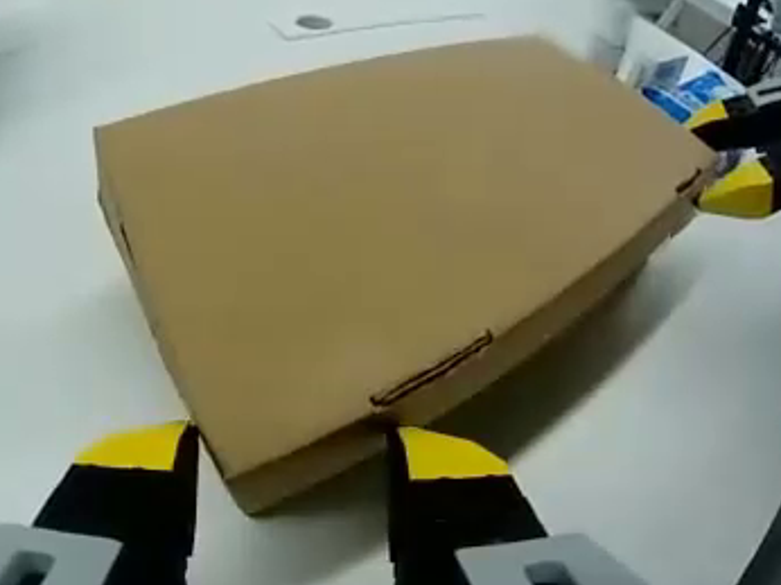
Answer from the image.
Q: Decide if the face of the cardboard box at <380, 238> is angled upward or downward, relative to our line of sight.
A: upward
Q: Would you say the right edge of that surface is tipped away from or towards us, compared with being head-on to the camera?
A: away from us
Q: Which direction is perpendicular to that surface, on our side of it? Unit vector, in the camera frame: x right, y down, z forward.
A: x=0.16, y=-0.58, z=-0.80
